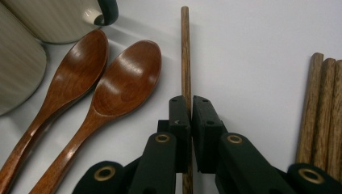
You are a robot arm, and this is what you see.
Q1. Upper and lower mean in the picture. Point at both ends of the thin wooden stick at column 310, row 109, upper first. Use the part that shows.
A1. column 317, row 53 and column 302, row 163

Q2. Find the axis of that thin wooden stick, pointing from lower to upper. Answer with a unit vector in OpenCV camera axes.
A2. [0.44, -0.80, 0.41]

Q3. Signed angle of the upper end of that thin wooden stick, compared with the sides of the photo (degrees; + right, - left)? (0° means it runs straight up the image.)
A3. 8

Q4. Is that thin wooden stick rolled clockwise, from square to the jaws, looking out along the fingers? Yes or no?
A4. yes

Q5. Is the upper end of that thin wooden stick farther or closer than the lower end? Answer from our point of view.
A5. farther

